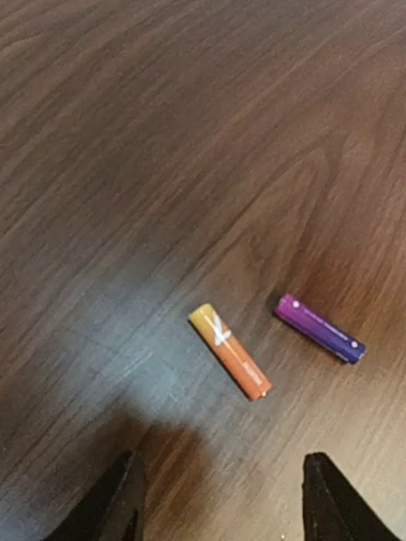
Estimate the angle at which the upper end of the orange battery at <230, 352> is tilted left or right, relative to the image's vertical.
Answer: left by 37°
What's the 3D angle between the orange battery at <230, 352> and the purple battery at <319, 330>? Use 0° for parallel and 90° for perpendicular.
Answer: 19°
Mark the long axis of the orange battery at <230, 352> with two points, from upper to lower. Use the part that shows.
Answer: <197, 308> and <264, 396>
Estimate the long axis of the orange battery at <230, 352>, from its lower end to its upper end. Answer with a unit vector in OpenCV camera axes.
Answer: (-0.59, -0.78, 0.21)
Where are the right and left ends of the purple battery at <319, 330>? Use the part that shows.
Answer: <361, 358> and <278, 302>
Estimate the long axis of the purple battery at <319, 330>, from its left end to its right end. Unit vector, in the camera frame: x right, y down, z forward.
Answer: (0.82, 0.57, -0.12)
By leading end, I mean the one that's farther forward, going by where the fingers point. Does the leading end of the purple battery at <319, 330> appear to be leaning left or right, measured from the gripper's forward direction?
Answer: left
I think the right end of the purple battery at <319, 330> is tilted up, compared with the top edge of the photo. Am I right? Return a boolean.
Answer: false
